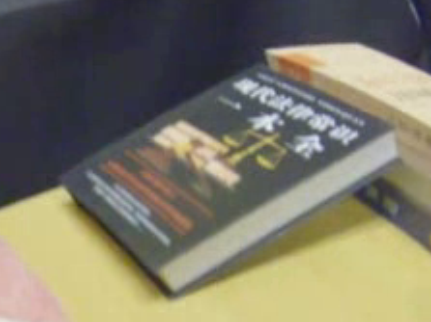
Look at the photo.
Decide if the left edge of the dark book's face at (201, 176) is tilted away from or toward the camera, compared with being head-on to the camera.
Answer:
away from the camera
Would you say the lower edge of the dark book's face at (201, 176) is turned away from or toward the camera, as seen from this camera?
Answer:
toward the camera
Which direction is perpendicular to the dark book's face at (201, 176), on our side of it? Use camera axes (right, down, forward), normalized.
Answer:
[-0.25, -0.73, -0.63]
